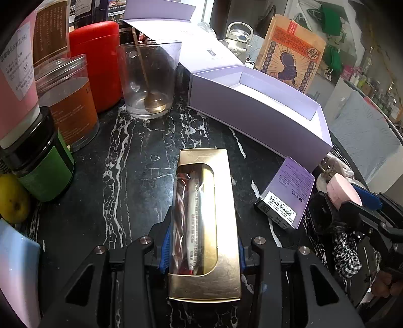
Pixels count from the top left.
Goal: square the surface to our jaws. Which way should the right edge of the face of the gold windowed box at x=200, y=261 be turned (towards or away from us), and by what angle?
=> turn it 6° away from us
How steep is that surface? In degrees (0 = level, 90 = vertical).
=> 14°
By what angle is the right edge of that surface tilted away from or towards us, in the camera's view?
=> 6° towards
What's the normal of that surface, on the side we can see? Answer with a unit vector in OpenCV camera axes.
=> x=-0.09, y=-0.69, z=-0.72
